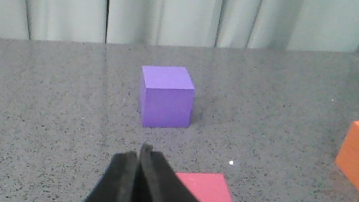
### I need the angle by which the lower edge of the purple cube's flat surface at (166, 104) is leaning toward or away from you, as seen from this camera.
away by 34°

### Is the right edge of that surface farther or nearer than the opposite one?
farther

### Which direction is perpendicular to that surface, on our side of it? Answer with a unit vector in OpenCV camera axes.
x=0.16, y=0.54, z=-0.83

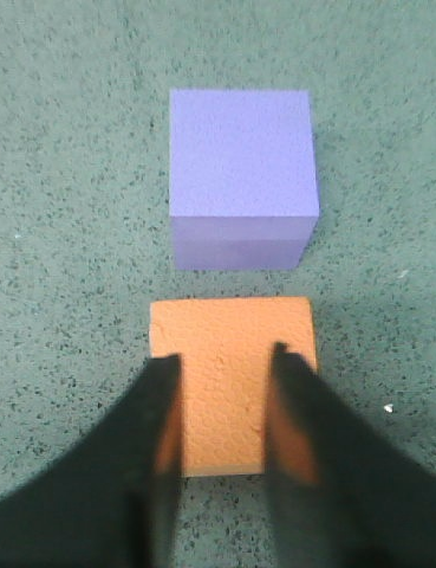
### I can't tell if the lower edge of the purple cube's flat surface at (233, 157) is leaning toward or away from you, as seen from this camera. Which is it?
toward

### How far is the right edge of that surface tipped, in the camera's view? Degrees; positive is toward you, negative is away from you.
-3

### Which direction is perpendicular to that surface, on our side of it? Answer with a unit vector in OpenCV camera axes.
x=0.02, y=-0.32, z=-0.95

